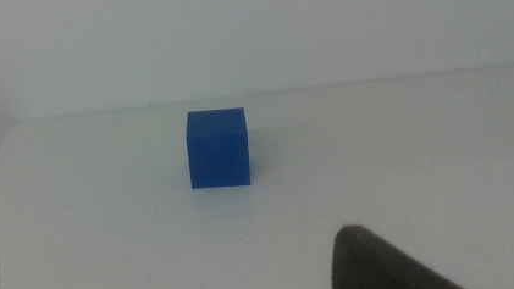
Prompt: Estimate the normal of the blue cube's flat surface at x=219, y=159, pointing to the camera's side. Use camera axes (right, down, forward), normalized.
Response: [0.08, 0.59, -0.80]

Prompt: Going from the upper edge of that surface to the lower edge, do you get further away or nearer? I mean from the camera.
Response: further away

